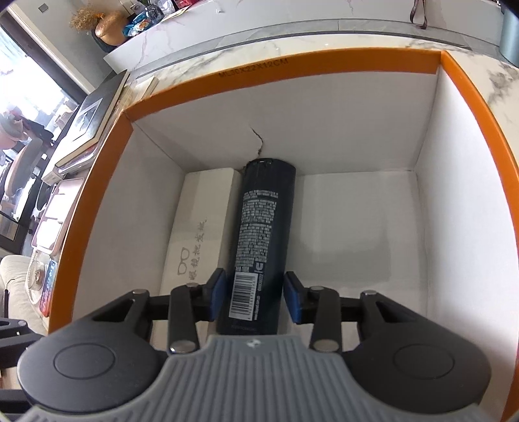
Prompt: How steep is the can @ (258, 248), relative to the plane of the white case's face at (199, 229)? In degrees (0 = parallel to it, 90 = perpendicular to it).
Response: 1 deg.

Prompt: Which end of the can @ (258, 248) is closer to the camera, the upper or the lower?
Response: Lower.

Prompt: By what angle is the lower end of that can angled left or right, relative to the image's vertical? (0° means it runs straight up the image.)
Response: Left by 7 deg.

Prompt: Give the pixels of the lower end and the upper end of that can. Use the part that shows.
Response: (246, 338) and (269, 157)

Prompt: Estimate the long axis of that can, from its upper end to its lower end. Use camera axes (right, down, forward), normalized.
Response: x=-0.12, y=0.91, z=-0.40

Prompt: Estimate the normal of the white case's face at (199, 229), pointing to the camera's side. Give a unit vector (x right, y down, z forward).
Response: x=-0.34, y=-0.40, z=-0.85

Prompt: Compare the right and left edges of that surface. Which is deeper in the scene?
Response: Left.

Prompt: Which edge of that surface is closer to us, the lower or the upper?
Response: Lower.

